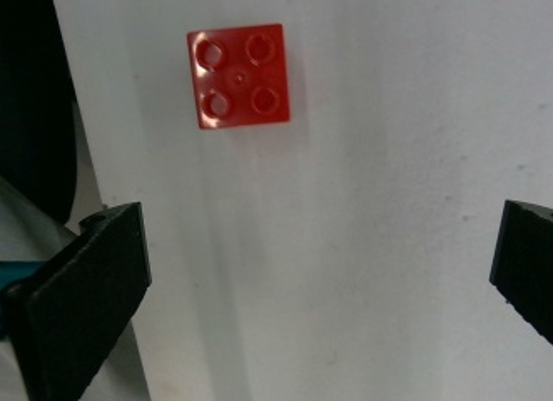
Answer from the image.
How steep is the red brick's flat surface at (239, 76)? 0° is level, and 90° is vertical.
1°
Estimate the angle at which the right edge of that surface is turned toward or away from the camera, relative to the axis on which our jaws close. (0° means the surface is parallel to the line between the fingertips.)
0°
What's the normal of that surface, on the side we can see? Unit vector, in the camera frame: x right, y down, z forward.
x=0.00, y=0.26, z=-0.97
